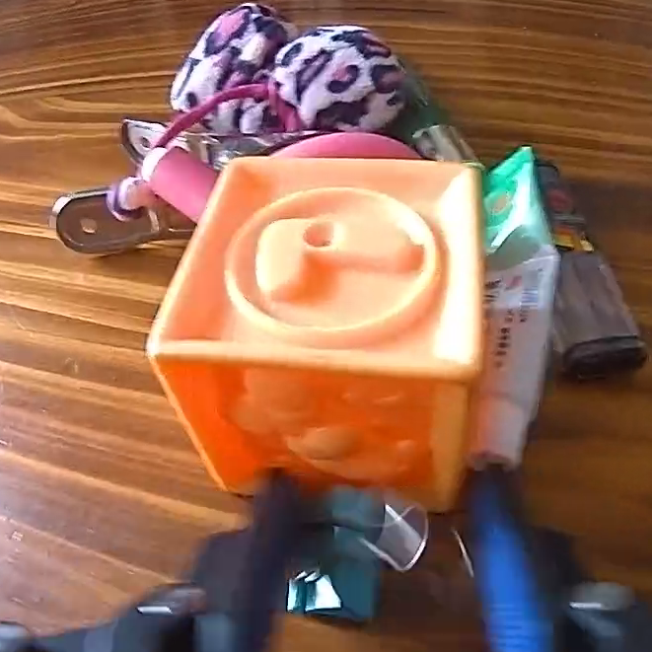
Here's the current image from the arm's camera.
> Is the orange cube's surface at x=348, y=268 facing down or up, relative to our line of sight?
up
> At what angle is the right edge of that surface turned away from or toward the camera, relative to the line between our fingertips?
1° toward the camera
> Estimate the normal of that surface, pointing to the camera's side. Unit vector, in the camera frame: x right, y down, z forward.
x=-0.09, y=-0.61, z=-0.79
